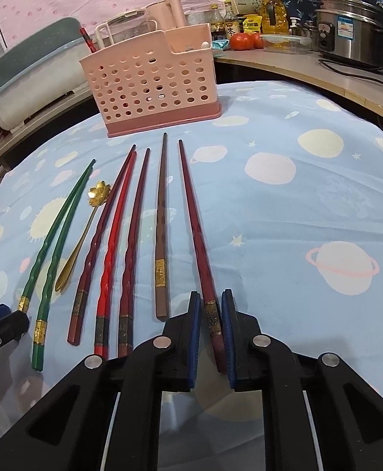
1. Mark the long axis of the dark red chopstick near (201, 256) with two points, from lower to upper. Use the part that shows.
(225, 373) and (180, 139)
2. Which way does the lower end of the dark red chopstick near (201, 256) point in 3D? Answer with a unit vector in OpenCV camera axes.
(0.13, 0.75, -0.64)
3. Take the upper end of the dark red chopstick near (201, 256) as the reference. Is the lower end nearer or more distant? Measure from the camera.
nearer
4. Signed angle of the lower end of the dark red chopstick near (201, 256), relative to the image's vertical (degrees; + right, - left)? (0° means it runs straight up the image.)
11
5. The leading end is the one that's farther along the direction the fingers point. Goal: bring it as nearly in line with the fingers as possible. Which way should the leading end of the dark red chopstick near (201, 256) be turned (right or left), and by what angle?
turn it 13° right
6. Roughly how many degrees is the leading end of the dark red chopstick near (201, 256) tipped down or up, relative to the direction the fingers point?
37° up
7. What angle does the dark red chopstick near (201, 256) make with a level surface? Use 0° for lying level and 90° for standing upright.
1°
